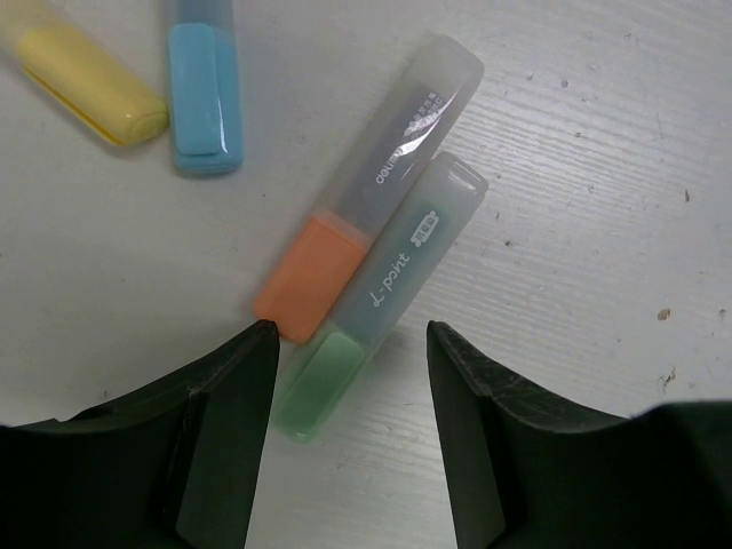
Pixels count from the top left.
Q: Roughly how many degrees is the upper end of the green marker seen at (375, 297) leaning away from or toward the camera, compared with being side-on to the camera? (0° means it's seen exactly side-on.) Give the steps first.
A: Ends: upper (467, 165); lower (282, 431)
Axis, lower to upper (right, down, forward): (0.57, -0.82, -0.04)
Result: 4° toward.
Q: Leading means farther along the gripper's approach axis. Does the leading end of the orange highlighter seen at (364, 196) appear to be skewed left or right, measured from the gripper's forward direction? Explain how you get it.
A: Ends: upper (463, 47); lower (275, 331)
Axis, lower to upper (right, down, forward): (0.55, -0.83, 0.08)
Fingers: (0.00, -0.77, 0.64)
Result: Right.
